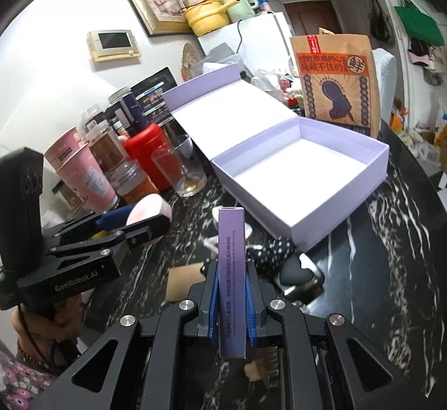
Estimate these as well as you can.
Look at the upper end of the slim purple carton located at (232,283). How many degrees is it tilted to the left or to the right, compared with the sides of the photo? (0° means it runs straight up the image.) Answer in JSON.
{"direction": "none", "degrees": 0}

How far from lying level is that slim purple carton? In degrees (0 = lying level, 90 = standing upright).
24 degrees

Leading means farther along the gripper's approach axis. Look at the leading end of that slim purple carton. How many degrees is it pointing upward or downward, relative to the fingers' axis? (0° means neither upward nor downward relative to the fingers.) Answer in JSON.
{"direction": "up", "degrees": 56}

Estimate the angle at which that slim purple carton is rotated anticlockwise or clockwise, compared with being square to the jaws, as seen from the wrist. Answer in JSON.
{"direction": "none", "degrees": 0}

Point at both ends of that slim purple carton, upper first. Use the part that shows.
(232,207) and (231,358)

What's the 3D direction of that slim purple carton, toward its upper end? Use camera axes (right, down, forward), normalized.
x=0.02, y=-0.93, z=0.37

